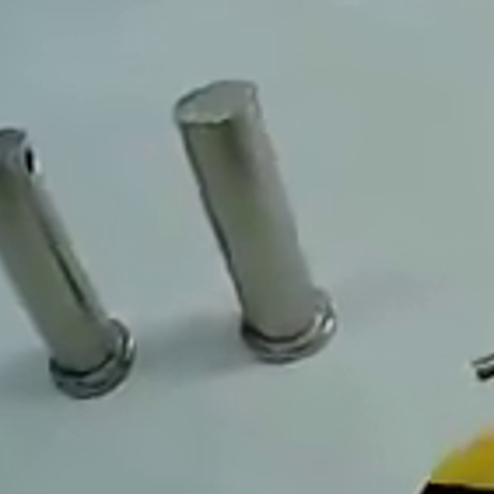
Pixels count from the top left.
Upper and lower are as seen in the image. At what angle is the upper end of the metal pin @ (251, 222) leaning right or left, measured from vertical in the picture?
Left by 19°.
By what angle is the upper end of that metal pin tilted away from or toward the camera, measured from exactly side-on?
Toward the camera by 35°.
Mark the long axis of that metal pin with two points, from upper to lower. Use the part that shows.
(208, 85) and (303, 356)
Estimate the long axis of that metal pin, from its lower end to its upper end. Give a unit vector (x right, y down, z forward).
(-0.29, -0.77, -0.58)
